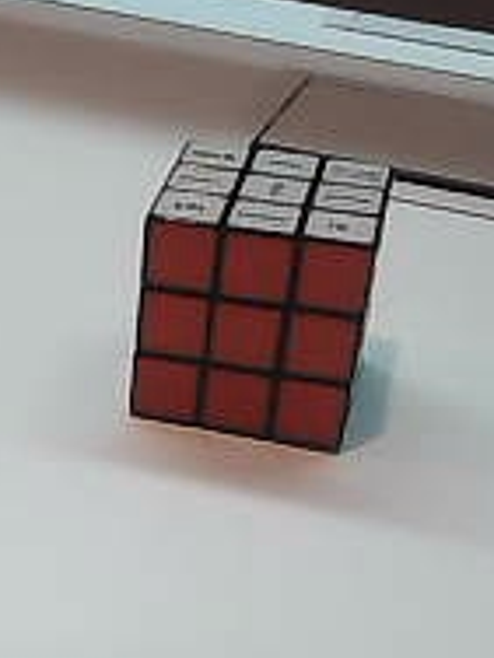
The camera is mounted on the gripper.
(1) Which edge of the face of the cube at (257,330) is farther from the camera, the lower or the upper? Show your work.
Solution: Normal (right, down, forward): x=-0.13, y=0.42, z=-0.90
Result: Lower.
